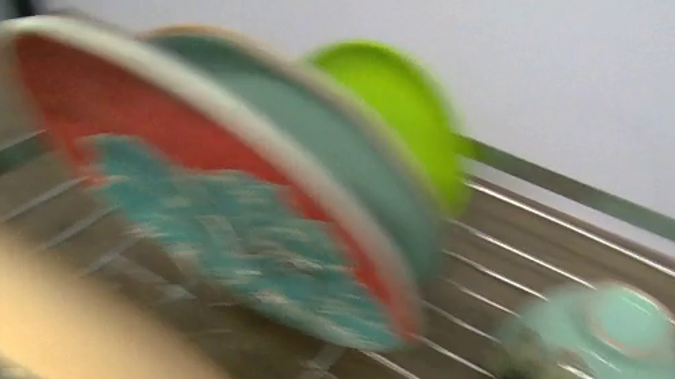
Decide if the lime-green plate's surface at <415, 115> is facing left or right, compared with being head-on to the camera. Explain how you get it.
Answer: Normal (right, down, forward): x=-0.53, y=0.15, z=-0.83
Result: Left.
